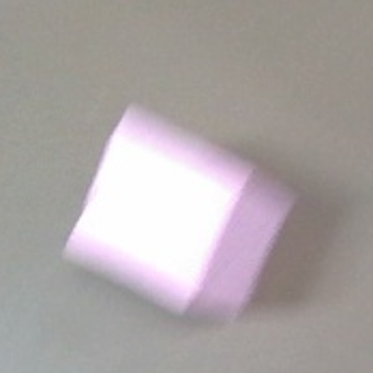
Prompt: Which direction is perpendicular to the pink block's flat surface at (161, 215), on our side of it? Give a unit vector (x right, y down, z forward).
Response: [-0.29, -0.04, -0.96]

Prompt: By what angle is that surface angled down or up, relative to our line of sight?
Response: up by 1 degree

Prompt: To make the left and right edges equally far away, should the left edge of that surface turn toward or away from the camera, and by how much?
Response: turn it toward the camera by 18 degrees

